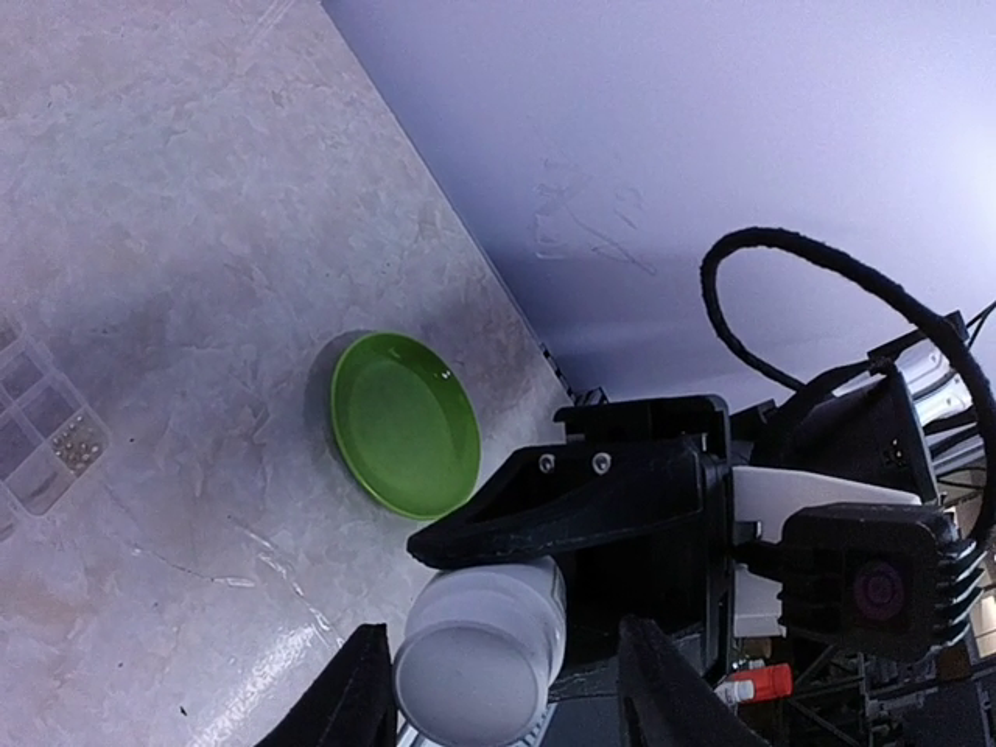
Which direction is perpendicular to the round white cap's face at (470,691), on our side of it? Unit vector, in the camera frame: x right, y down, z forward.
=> x=-0.10, y=-0.11, z=-0.99
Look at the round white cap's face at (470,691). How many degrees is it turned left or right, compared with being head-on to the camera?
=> 9° left
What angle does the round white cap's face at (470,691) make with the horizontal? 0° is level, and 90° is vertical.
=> 60°
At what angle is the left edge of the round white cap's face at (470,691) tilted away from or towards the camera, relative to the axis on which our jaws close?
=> 5° away
